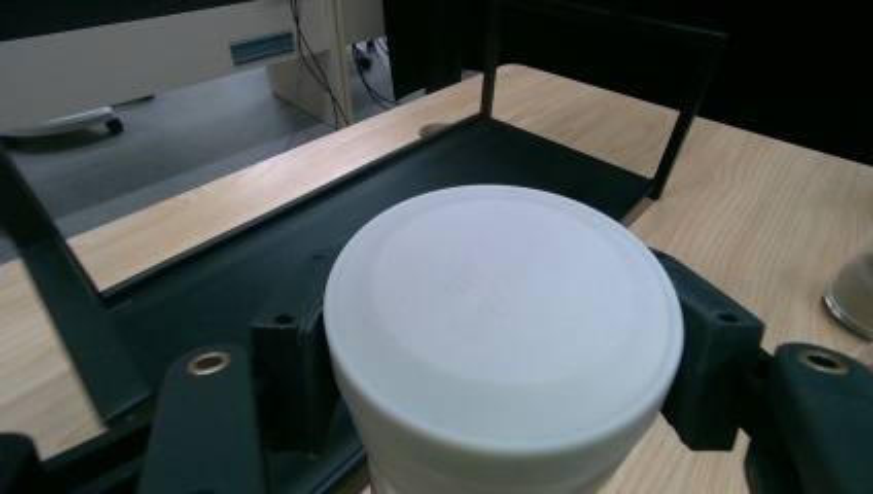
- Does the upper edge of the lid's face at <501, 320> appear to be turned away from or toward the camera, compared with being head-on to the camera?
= away
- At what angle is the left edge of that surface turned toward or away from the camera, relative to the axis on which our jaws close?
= 0 degrees
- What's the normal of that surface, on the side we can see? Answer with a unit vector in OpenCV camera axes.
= x=0.00, y=-0.73, z=-0.68
